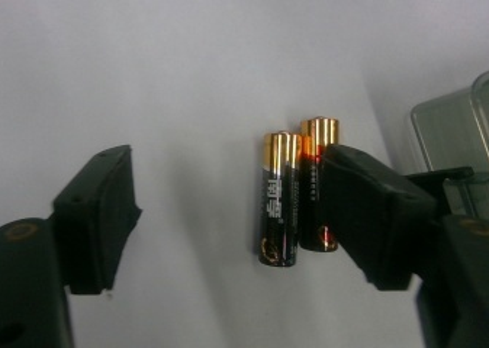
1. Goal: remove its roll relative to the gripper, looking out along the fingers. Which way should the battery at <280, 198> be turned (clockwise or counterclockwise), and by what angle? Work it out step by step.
Ends: upper <284, 132>; lower <276, 266>
Axis, lower to upper (right, down, forward): x=0.05, y=-1.00, z=-0.02
Fingers: x=-0.13, y=-0.29, z=0.95
Result: Turn it counterclockwise by 3°
